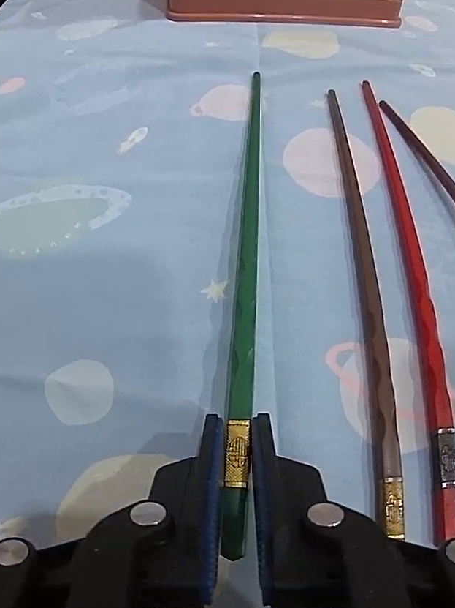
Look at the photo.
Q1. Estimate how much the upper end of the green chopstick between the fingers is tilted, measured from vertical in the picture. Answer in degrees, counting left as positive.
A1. -3

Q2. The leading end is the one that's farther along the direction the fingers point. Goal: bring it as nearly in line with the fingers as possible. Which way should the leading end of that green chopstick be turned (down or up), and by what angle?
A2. Turn it 42° down

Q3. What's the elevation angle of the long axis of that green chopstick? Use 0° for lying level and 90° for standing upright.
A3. 3°

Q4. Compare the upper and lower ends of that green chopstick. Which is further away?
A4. The upper end

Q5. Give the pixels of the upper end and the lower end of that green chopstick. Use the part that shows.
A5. (256, 71) and (231, 560)

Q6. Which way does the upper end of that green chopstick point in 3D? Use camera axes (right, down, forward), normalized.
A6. (0.06, -0.83, 0.55)

